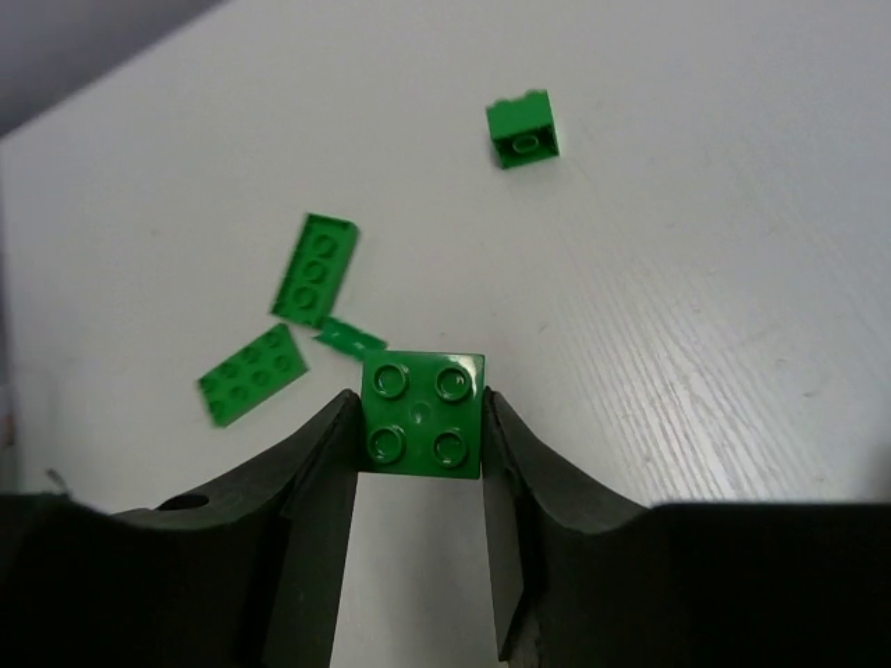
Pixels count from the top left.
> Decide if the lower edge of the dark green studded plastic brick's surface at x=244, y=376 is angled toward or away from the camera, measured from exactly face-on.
Toward the camera.
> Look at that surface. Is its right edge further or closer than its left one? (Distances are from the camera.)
Closer.
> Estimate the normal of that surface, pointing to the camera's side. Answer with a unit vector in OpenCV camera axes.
[-0.26, -0.19, -0.95]
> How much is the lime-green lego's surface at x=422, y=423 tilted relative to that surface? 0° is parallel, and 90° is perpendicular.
12°.
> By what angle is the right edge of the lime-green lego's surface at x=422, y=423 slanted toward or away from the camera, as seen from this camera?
7° toward the camera.
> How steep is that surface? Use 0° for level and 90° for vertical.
15°.
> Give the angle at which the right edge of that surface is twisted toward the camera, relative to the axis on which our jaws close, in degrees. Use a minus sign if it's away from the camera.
4
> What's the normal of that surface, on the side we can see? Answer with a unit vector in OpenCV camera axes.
[-0.08, -0.09, -0.99]
